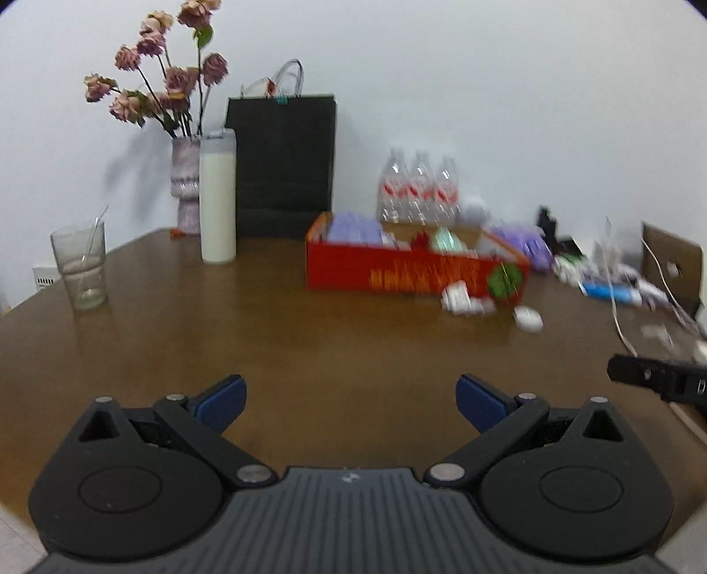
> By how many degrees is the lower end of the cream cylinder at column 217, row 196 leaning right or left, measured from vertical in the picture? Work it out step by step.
Ends: lower column 221, row 263; upper column 217, row 129
Result: right by 2 degrees
